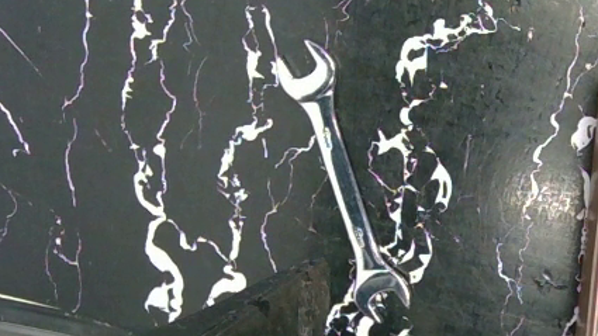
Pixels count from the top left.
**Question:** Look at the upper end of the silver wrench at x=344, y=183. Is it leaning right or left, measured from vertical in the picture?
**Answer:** Left.

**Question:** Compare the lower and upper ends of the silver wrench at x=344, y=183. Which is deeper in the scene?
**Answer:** Lower.

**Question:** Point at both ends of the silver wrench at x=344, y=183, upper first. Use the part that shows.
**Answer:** x=298, y=43 and x=389, y=317

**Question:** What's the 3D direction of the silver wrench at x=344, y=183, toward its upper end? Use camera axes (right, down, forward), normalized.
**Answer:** [-0.30, -0.94, -0.12]

